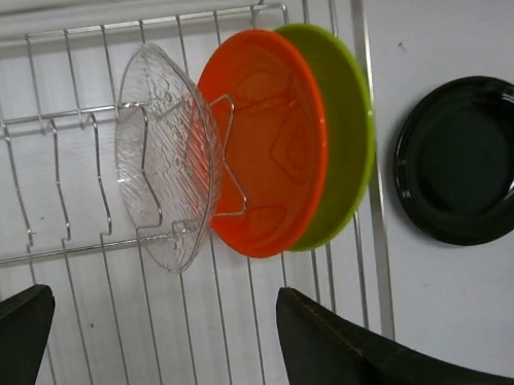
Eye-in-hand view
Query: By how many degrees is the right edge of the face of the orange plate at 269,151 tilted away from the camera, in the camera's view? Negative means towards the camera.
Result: -51
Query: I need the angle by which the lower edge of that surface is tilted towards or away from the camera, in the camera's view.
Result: away from the camera by 3°
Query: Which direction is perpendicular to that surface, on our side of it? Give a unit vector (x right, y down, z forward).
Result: [-0.79, 0.08, -0.60]
